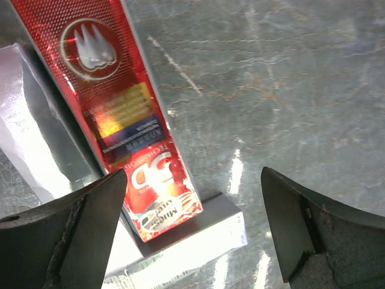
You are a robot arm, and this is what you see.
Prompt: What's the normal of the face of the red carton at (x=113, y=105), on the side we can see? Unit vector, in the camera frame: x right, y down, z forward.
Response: (0.39, 0.28, -0.88)

